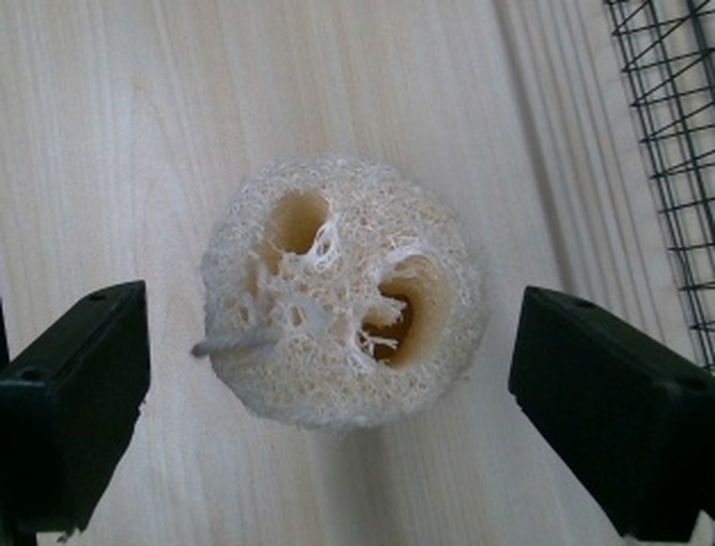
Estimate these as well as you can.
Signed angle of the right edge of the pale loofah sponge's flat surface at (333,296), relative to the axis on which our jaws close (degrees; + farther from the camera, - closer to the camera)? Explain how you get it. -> Normal (right, down, forward): x=0.16, y=-0.18, z=-0.97
Line between the fingertips: x=0.99, y=0.01, z=0.16
Result: 0
